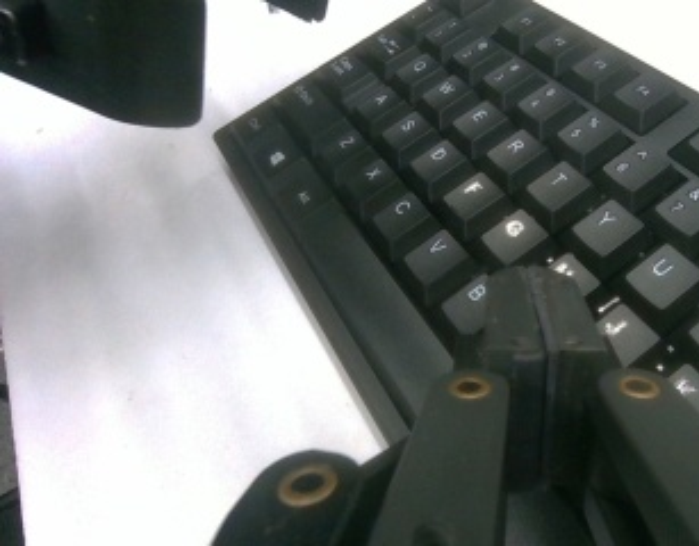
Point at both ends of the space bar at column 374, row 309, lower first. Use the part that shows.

column 437, row 405 and column 310, row 211

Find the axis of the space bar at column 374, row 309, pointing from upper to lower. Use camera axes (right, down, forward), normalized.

(0.41, 0.65, -0.64)

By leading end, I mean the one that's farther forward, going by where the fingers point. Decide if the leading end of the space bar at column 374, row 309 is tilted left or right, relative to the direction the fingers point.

left

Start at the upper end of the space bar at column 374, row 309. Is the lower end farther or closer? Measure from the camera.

closer

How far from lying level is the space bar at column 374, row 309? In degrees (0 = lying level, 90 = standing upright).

1°

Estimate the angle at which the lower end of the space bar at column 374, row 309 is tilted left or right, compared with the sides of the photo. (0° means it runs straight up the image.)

33° right

